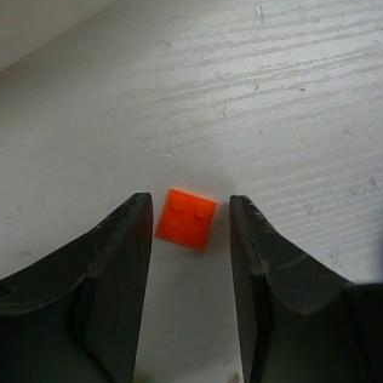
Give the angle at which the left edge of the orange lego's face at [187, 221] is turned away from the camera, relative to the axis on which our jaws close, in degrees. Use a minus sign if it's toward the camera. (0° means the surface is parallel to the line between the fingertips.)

-3

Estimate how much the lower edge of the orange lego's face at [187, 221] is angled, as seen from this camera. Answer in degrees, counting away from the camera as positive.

6

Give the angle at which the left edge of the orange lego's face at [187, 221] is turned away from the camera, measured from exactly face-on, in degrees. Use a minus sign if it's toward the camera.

0

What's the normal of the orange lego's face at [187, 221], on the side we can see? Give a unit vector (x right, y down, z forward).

(0.00, 0.04, -1.00)

